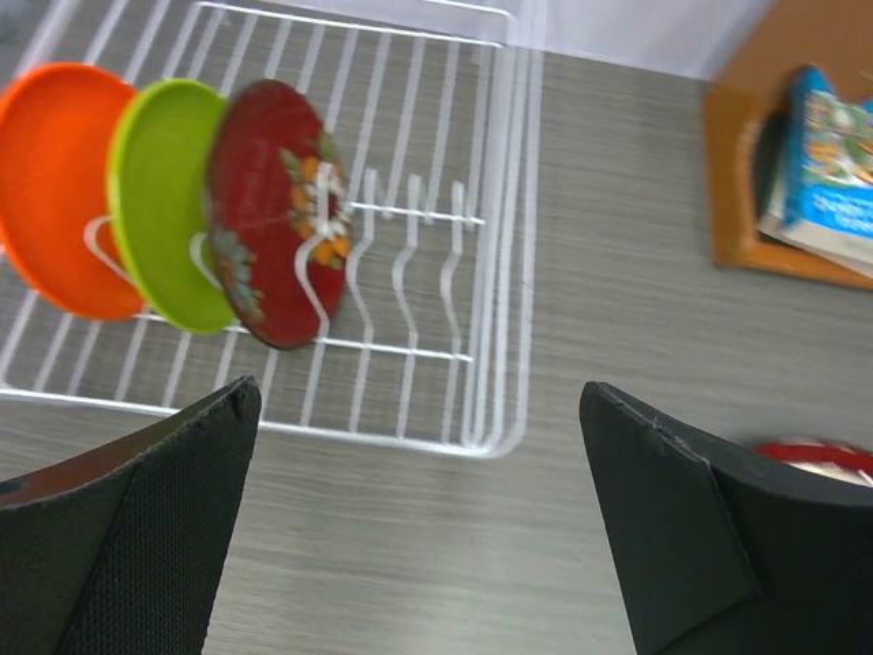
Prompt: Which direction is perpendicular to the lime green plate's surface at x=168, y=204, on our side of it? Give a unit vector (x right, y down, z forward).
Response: x=0.98, y=-0.02, z=-0.18

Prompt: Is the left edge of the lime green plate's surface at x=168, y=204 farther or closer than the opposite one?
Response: Closer

